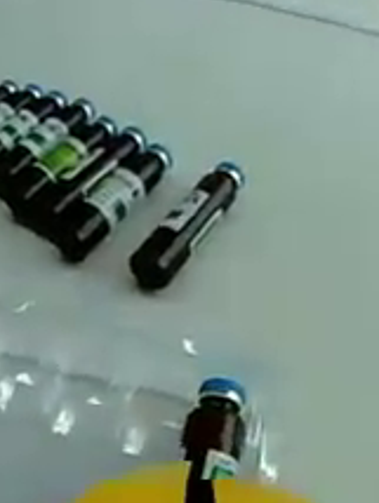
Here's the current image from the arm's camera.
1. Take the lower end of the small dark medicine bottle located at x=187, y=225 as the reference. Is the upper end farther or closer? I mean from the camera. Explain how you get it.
Ends: upper x=238, y=167; lower x=137, y=283
Axis, lower to upper (right, down, forward): x=0.54, y=-0.66, z=0.52
Result: farther
